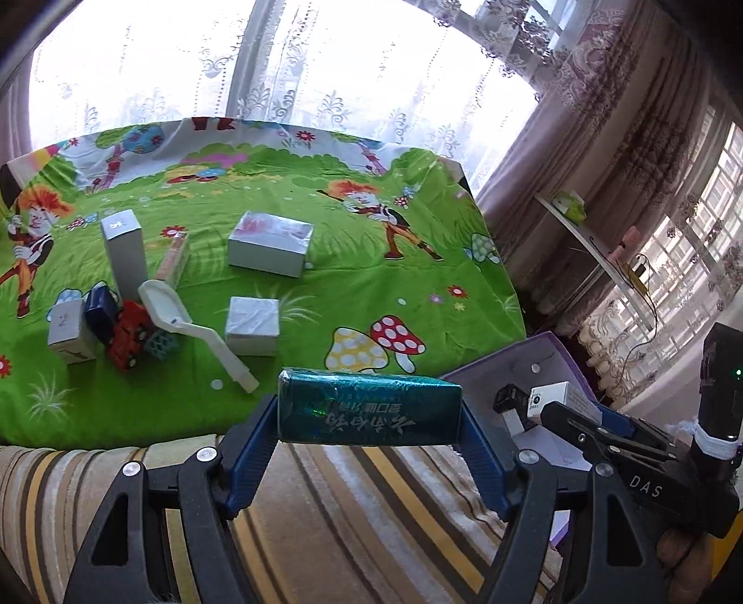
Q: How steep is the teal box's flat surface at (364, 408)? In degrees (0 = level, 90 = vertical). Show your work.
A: Normal (right, down, forward): (0.14, -0.16, -0.98)
Up: (0.33, -0.67, -0.67)
Result: 36 deg
